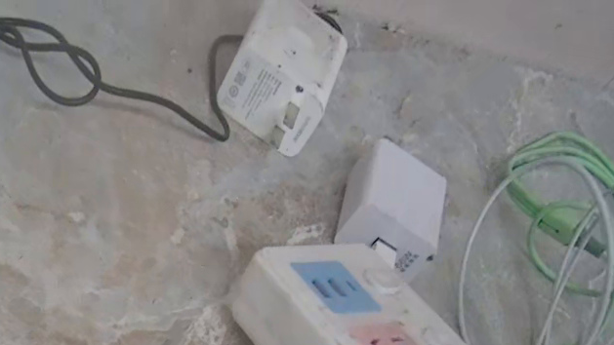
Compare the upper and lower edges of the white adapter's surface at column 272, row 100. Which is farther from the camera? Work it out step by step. Normal (right, down, forward): x=-0.18, y=0.47, z=-0.86
Result: lower
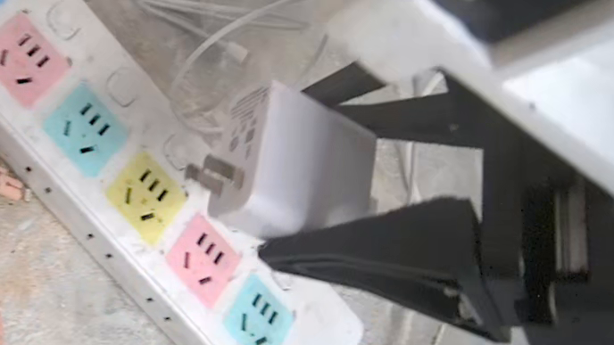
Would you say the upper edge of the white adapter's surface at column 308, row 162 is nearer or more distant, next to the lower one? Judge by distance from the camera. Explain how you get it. Normal (right, down, forward): x=0.66, y=-0.20, z=-0.73
Result: more distant
